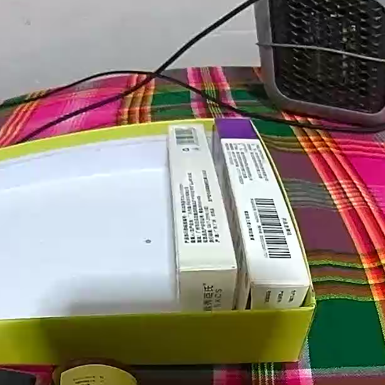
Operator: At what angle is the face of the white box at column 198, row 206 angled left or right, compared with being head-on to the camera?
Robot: 1 degree left
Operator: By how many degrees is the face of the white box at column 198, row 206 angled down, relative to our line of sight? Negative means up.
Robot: -54
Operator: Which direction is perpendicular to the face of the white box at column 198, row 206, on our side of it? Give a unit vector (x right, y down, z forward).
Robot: x=-0.03, y=-0.83, z=-0.56
